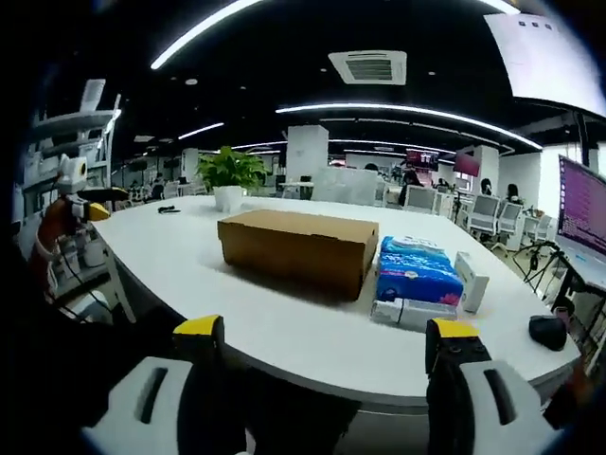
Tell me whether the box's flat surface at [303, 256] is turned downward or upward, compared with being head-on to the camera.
Down.

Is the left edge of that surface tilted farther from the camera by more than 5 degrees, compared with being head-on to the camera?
Yes.

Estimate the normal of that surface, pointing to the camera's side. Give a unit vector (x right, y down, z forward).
[-0.44, 0.27, -0.85]

